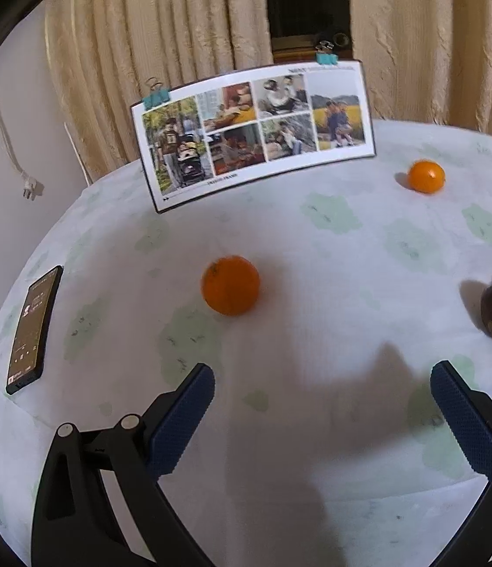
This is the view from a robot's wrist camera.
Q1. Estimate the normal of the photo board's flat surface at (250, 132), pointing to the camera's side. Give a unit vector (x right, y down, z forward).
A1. [0.10, 0.44, -0.89]

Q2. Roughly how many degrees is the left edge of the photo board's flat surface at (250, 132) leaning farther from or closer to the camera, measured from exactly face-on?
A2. 5 deg closer

